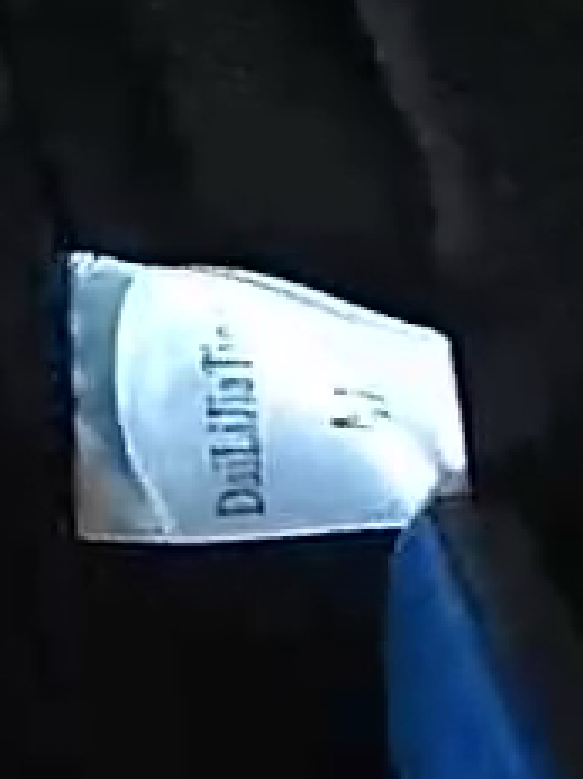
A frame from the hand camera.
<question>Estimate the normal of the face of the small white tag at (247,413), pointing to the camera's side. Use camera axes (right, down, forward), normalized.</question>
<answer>[0.21, -0.19, -0.96]</answer>
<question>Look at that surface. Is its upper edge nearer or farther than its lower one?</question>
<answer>Farther.</answer>
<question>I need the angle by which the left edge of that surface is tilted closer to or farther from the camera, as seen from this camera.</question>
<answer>11 deg closer to the camera.</answer>
